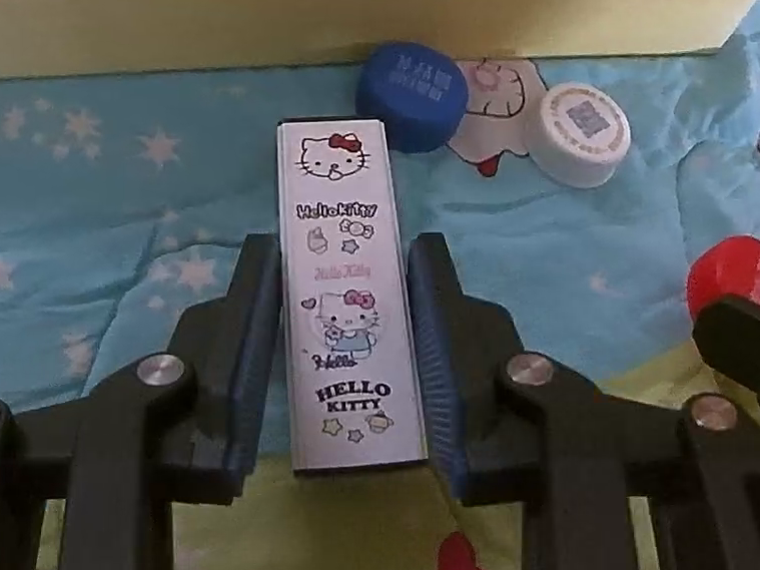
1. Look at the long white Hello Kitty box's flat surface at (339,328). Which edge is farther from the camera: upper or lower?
upper
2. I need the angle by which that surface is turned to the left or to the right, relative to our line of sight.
right by 5 degrees
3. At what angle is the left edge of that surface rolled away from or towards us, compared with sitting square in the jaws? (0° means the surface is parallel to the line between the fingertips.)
towards by 5 degrees
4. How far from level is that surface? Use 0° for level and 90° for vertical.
7 degrees
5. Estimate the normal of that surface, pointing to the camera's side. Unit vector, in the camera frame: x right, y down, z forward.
(0.15, -0.26, -0.95)
